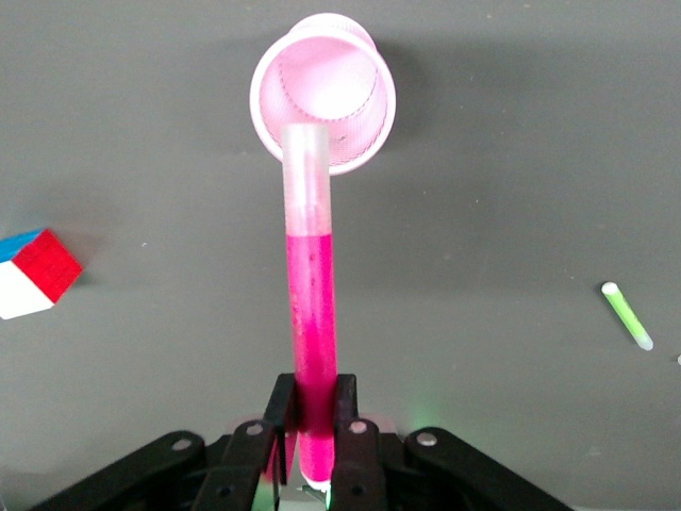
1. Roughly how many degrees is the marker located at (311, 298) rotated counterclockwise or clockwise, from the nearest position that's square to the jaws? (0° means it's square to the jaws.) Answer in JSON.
{"direction": "CCW", "degrees": 1}
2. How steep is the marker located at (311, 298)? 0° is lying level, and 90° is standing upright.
30 degrees.
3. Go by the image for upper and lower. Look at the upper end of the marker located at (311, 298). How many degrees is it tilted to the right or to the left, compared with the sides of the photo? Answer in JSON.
{"direction": "left", "degrees": 3}
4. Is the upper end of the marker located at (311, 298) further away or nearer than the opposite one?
Nearer.
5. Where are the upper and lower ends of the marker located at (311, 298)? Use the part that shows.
(303, 120) and (320, 490)
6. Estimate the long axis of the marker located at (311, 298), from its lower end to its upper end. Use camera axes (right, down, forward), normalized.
[-0.04, -0.99, -0.11]
